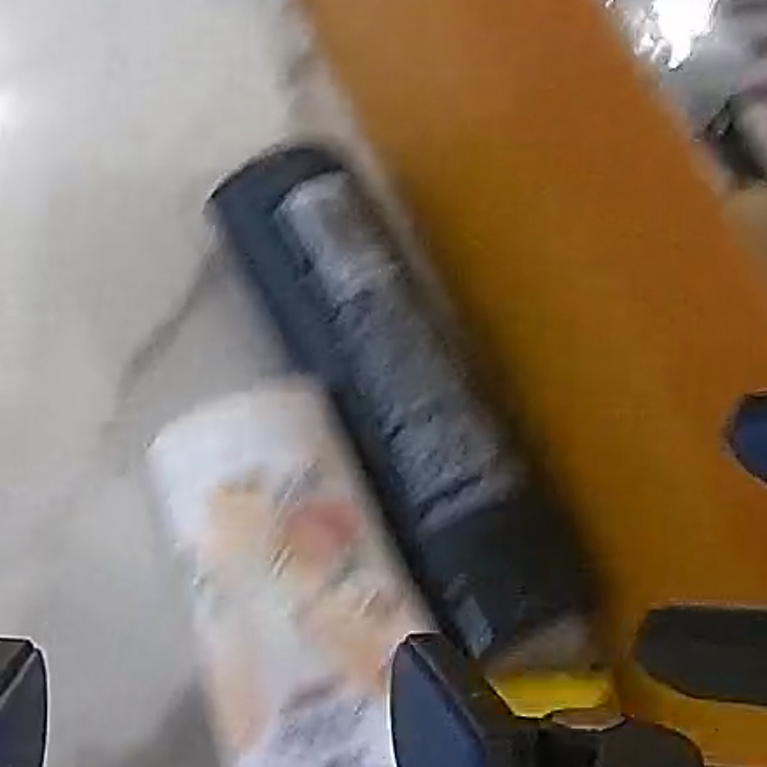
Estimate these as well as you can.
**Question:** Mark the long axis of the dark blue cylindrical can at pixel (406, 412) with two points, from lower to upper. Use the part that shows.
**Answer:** (545, 671) and (263, 155)

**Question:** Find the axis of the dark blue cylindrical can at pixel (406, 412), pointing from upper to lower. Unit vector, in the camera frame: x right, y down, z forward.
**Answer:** x=0.46, y=0.84, z=-0.30

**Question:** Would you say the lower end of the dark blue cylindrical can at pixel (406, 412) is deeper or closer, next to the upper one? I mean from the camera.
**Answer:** closer

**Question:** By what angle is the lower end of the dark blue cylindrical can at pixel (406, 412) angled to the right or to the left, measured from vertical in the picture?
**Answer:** 29 degrees right

